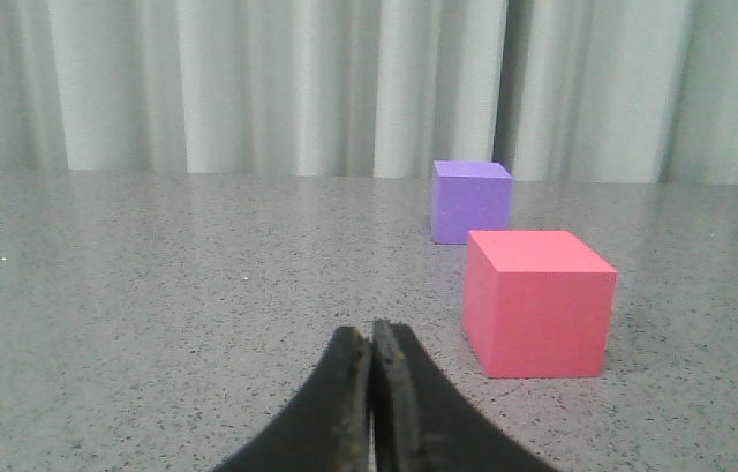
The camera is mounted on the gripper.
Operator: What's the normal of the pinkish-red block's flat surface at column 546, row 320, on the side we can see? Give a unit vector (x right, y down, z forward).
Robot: (0.05, 0.35, -0.93)
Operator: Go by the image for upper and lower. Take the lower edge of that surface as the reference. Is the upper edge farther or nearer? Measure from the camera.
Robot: nearer
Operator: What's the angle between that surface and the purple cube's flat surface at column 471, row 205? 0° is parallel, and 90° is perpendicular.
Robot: 4 degrees
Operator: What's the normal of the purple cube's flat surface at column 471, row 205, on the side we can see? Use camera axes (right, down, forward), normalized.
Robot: (-0.02, 0.36, -0.93)
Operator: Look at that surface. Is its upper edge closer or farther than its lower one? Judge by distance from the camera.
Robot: closer
